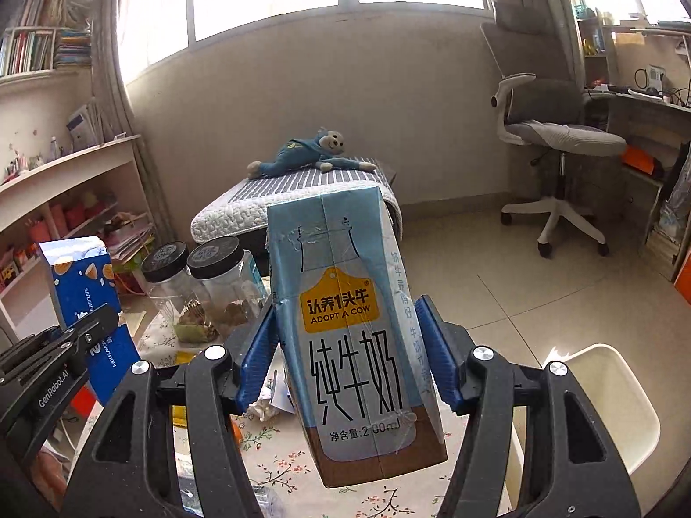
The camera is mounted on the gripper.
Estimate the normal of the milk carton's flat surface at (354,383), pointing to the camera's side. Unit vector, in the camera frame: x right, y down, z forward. [-0.07, -0.34, -0.94]
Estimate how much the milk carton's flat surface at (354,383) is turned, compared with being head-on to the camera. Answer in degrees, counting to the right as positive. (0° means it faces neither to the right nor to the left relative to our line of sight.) -2
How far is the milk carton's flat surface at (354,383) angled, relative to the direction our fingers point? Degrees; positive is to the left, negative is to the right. 4
